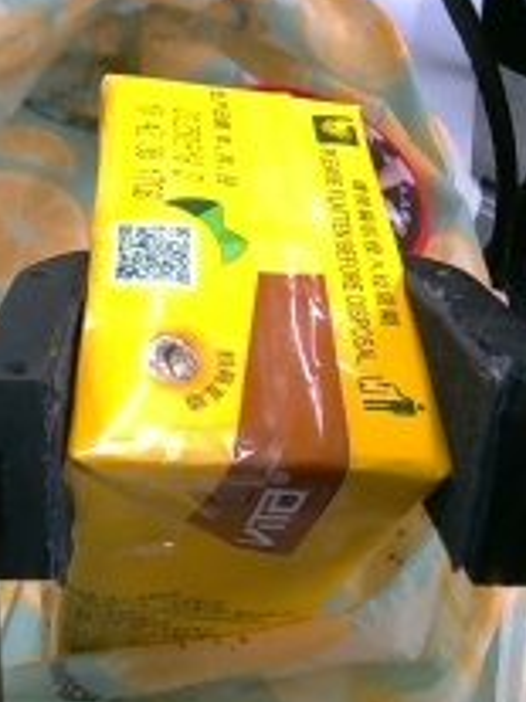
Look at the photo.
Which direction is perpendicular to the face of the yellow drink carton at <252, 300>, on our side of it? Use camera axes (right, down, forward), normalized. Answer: [0.23, -0.55, -0.81]
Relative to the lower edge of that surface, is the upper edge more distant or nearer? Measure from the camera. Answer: more distant
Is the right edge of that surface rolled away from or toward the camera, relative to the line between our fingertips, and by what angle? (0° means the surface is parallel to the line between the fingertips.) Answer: 7° away
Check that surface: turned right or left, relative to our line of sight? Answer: right
